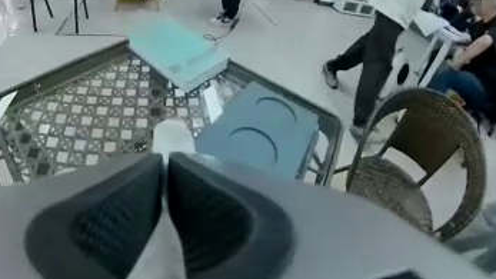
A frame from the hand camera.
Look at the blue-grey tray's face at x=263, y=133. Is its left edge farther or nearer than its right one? Nearer.
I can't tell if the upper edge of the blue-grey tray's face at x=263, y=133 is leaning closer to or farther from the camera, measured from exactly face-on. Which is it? Farther.
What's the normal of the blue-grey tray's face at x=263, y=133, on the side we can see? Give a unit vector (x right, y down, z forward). [0.32, -0.55, -0.77]
